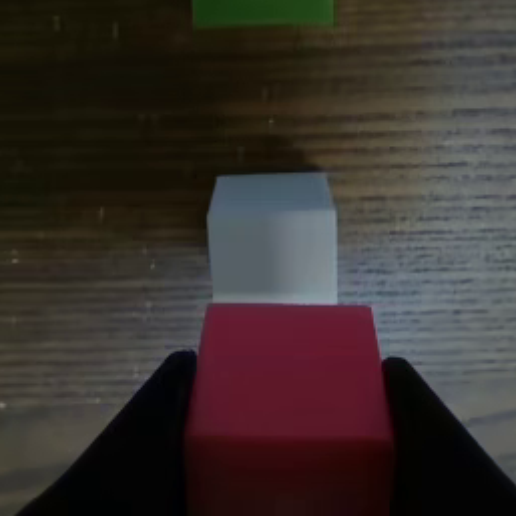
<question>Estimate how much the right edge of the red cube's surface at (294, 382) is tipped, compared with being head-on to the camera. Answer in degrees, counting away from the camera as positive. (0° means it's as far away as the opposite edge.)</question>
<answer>2</answer>
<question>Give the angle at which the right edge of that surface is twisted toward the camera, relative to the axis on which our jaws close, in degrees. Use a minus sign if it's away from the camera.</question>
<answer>-2</answer>
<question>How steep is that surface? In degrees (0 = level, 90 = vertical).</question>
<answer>76°</answer>
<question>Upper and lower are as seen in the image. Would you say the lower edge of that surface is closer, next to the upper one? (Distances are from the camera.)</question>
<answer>yes</answer>
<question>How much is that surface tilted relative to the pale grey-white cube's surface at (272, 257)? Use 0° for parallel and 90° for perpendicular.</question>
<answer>69°</answer>
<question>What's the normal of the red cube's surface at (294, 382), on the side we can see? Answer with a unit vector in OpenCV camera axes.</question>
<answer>(-0.01, -0.80, -0.60)</answer>
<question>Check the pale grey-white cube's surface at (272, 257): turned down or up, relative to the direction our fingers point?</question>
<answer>up</answer>
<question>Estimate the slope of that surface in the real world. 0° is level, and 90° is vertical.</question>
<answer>8°</answer>
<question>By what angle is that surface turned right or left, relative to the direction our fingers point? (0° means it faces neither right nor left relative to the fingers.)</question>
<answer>right by 6°</answer>
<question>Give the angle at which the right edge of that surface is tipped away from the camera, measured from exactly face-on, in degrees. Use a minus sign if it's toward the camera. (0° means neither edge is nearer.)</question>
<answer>1</answer>
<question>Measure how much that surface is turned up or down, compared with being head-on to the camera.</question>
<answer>down by 16°</answer>
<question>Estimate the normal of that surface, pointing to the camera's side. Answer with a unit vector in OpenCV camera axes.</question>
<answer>(0.00, 0.28, -0.96)</answer>
